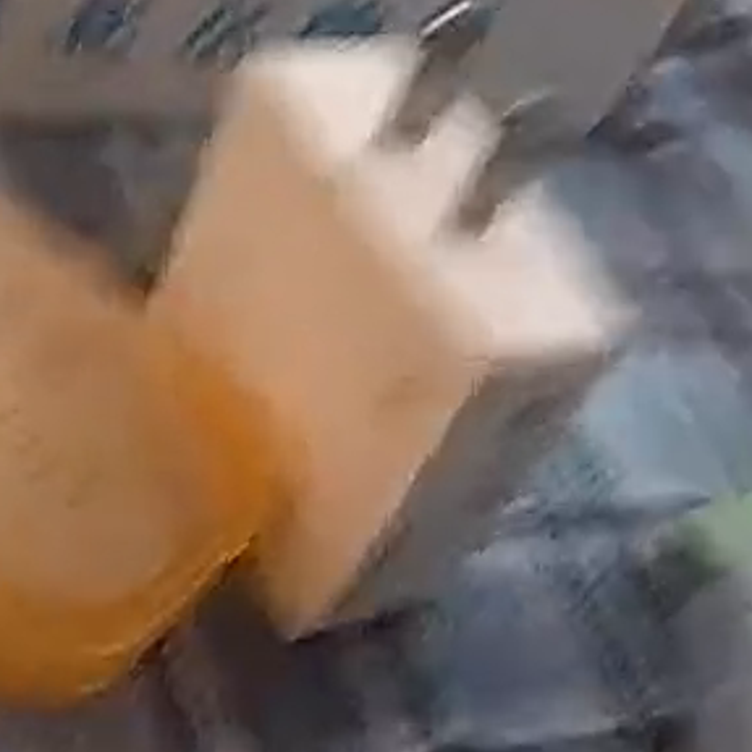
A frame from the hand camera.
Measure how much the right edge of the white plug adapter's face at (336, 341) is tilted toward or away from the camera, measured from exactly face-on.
48° toward the camera.
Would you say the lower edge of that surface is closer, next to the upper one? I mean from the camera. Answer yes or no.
No.
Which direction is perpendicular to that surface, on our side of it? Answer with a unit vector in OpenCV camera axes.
[-0.72, 0.18, -0.67]
